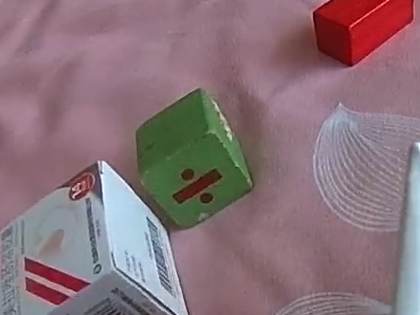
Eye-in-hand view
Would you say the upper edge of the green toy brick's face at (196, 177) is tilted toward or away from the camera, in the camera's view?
Toward

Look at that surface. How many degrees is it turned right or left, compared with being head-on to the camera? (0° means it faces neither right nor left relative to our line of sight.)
Right by 6 degrees

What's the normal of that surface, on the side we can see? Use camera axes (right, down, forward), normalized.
(0.10, 0.46, -0.88)

